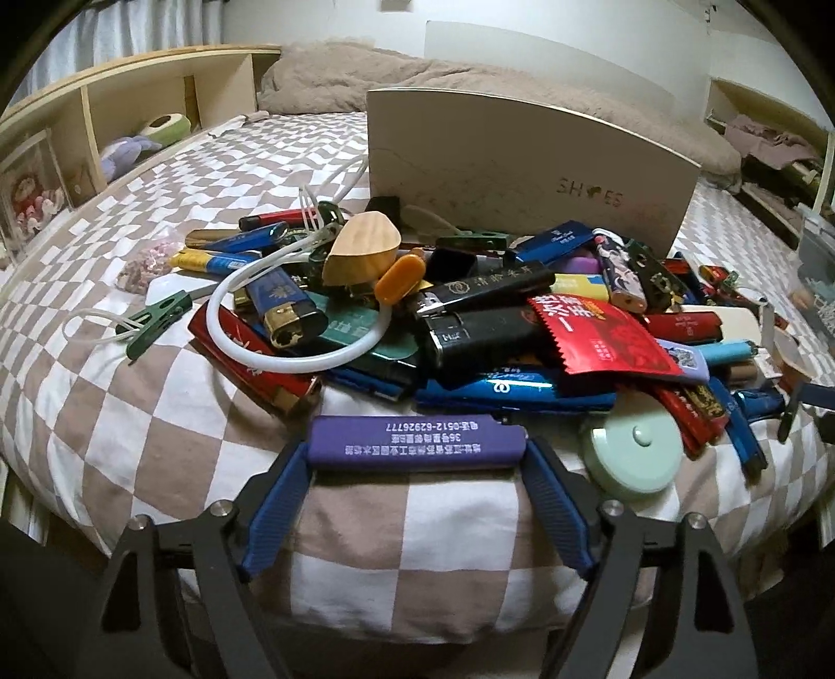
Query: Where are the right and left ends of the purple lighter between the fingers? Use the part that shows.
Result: <527, 441> and <307, 441>
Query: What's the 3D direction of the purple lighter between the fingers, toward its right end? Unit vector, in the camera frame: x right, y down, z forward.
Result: x=1.00, y=0.02, z=0.05
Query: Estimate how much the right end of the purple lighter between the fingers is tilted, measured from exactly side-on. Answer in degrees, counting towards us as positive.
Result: -4
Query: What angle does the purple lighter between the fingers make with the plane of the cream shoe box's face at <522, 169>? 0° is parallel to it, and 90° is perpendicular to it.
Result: 3°
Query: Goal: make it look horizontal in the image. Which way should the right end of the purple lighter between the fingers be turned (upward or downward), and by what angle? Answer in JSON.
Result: {"turn": "none", "degrees": 0}
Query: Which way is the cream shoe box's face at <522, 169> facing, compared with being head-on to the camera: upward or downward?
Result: down
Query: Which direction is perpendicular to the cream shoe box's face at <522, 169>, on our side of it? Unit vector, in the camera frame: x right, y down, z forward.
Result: x=-0.03, y=0.71, z=-0.70
